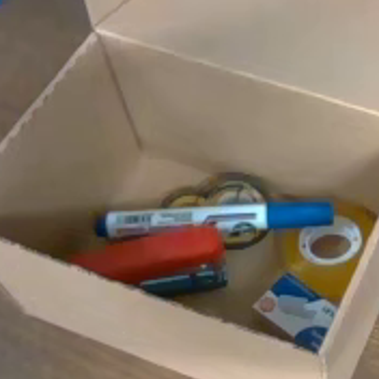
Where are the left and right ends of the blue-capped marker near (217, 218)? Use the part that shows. (95, 223) and (333, 213)
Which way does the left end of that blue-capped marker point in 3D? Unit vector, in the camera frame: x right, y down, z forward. (-0.98, 0.05, 0.20)
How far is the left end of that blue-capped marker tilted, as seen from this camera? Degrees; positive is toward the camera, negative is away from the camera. -10
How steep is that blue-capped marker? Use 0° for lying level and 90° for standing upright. 0 deg
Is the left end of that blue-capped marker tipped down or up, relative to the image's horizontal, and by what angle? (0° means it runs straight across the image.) down by 2 deg
